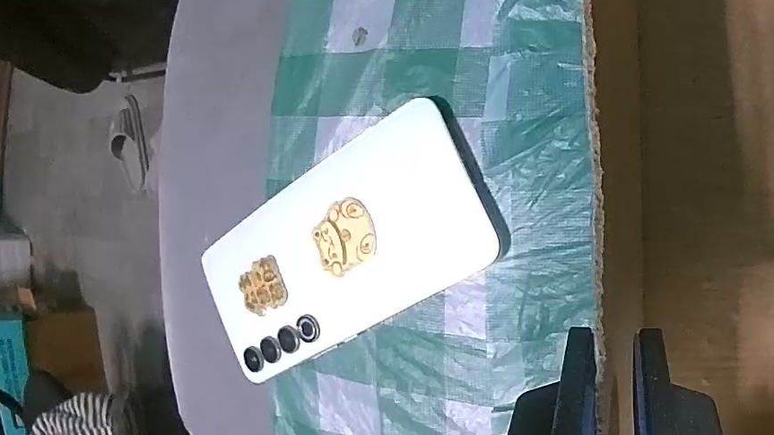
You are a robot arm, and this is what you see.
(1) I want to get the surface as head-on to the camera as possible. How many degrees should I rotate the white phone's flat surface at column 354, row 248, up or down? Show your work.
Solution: Normal (right, down, forward): (-0.48, 0.01, -0.88)
Result: Turn it up by 4 degrees
